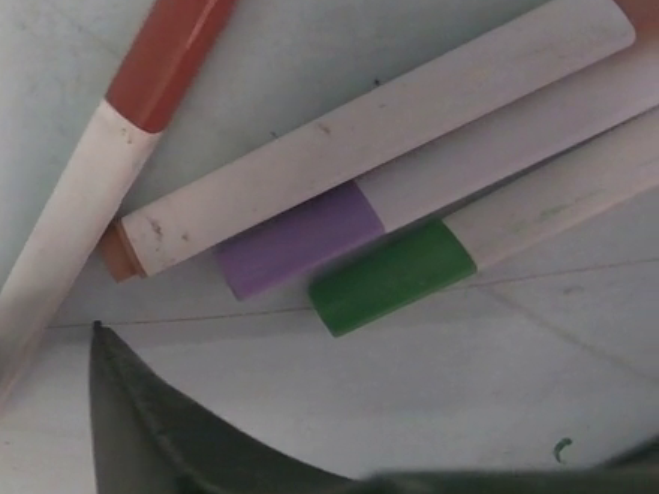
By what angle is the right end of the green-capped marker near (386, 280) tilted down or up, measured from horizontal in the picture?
27° up.
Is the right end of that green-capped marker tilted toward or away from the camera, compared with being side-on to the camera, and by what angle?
0°.
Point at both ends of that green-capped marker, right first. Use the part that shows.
(461, 243) and (318, 314)
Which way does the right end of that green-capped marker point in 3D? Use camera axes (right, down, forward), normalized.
[0.86, -0.51, -0.04]
